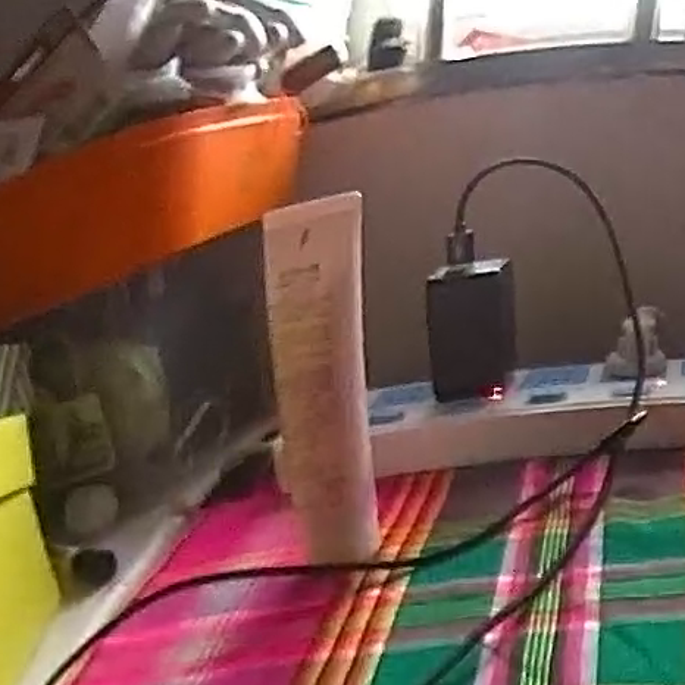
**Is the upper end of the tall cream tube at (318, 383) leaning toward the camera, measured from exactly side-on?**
yes

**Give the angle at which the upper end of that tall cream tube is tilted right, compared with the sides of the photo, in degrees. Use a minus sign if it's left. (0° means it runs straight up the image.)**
-4

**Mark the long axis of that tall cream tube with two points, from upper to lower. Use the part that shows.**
(312, 200) and (341, 565)

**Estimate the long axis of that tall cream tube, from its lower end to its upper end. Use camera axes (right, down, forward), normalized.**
(-0.14, -0.98, -0.11)

